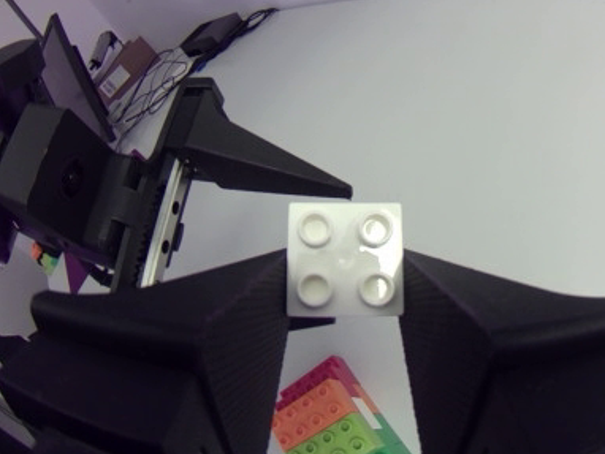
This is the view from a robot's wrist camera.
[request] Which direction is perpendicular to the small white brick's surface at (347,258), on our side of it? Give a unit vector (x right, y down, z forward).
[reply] x=-0.07, y=-0.15, z=-0.99
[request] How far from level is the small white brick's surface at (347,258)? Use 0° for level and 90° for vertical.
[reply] 36°
